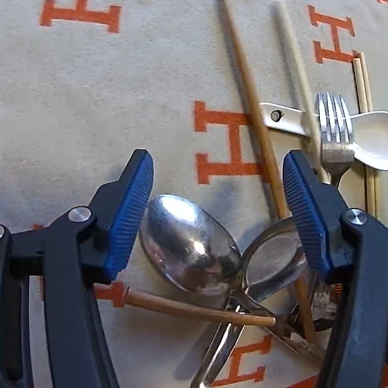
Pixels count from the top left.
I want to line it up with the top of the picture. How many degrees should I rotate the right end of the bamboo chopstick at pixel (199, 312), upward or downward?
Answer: turn it up by 10 degrees
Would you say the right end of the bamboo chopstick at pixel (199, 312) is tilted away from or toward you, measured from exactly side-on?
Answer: away
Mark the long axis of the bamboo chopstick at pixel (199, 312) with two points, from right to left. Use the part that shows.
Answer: (275, 321) and (125, 294)
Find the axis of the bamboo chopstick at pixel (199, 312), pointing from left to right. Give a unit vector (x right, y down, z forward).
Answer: (0.91, 0.32, 0.26)
